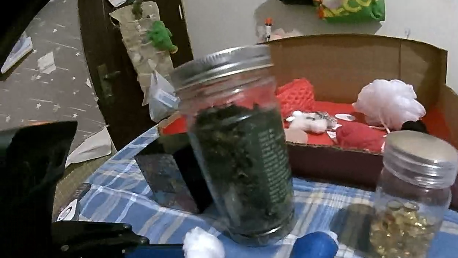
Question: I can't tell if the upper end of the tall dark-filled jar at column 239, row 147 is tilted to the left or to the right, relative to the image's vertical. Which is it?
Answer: Left.

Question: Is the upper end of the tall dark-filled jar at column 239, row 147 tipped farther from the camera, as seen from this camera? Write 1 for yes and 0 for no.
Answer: 0

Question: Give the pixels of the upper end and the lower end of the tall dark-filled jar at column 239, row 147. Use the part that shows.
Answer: column 217, row 51 and column 266, row 243

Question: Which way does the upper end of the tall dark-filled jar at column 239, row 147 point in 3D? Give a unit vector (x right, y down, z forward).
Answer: (-0.26, -0.93, -0.27)

